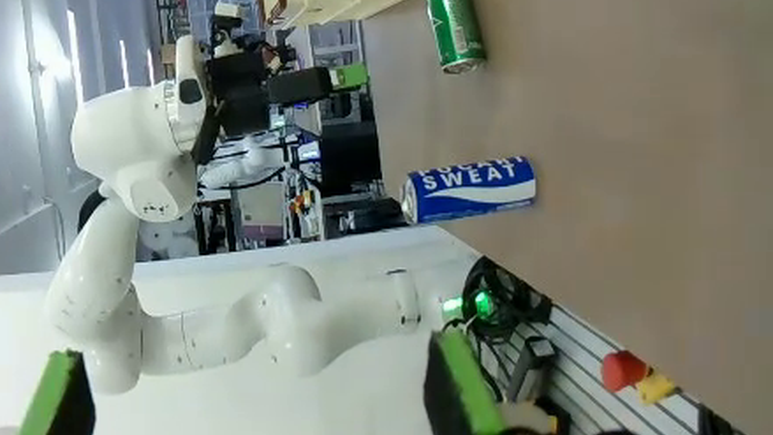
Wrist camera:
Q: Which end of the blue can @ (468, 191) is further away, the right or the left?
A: right
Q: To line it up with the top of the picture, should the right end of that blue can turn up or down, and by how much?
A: turn it 10° down
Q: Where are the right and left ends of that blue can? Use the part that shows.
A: (535, 180) and (400, 202)
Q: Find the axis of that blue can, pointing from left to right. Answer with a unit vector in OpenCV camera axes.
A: x=0.98, y=-0.15, z=0.13
